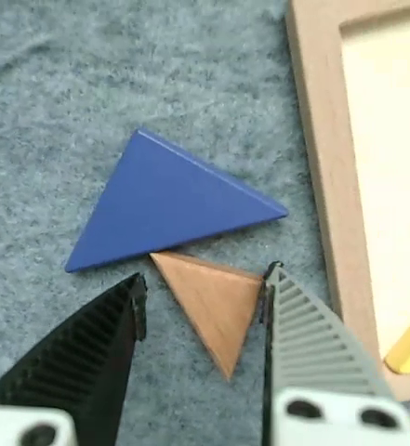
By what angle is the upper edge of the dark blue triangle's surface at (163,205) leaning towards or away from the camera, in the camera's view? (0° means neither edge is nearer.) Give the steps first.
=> Normal (right, down, forward): (0.04, 0.25, -0.97)
Result: Towards the camera by 12 degrees
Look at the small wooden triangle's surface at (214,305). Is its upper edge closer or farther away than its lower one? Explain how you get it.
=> Normal (right, down, forward): (0.06, 0.21, -0.98)
Result: Closer
